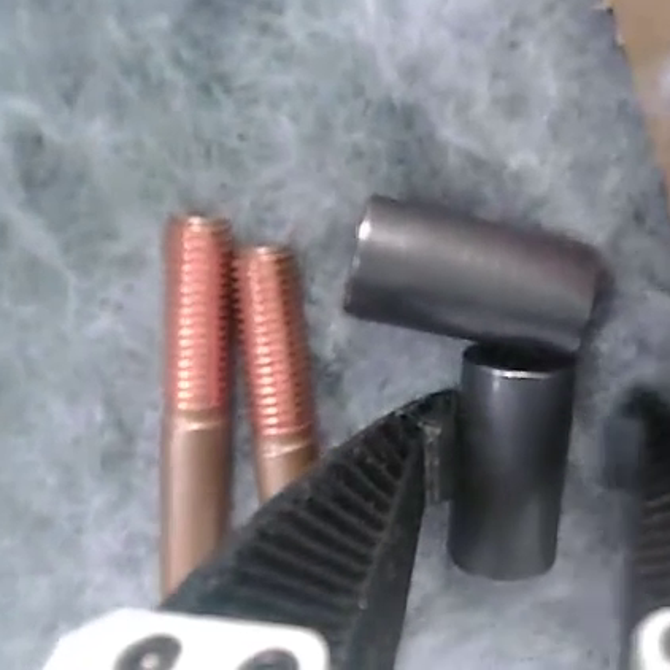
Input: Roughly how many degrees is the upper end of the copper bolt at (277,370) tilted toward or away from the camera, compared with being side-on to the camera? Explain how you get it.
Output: Ends: upper (266,247); lower (288,496)
Axis, lower to upper (right, down, forward): x=-0.08, y=-0.99, z=-0.14
Result: 11 degrees toward
